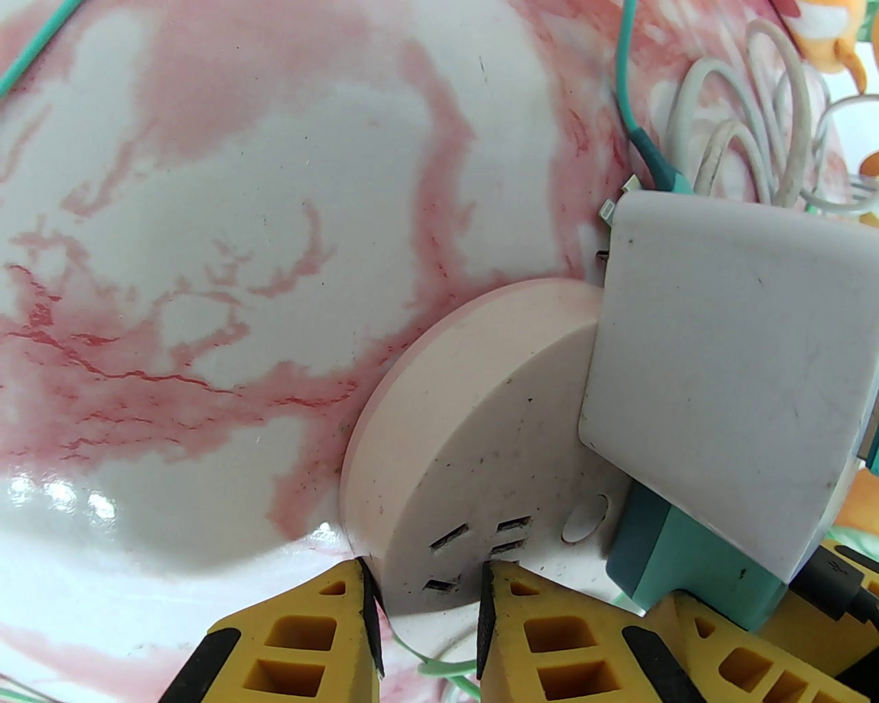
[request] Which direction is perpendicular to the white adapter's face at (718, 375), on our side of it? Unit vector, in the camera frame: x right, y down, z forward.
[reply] (-0.86, 0.10, -0.50)
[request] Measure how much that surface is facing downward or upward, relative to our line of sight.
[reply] downward by 9°
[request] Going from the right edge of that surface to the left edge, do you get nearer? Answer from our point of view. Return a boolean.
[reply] false
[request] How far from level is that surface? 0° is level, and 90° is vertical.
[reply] 89°
